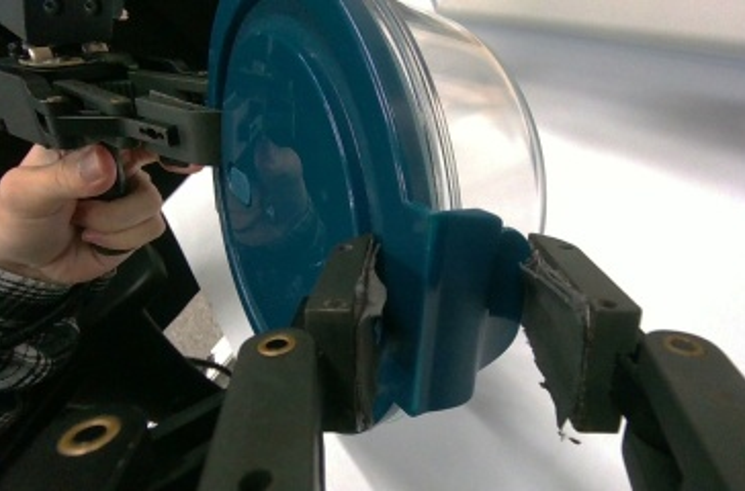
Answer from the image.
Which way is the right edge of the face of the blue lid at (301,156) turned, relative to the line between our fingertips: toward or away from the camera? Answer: toward
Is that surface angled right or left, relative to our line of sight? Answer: left
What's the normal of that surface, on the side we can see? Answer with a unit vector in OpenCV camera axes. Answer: x=-0.82, y=0.16, z=-0.56
